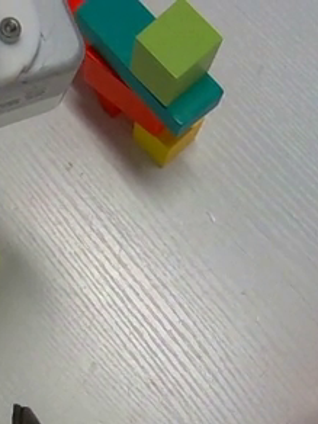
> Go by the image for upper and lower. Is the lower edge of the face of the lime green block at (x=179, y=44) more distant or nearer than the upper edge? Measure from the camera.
nearer
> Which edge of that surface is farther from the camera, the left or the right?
the right edge
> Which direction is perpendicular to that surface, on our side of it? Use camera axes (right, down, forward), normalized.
(0.14, -0.27, -0.95)
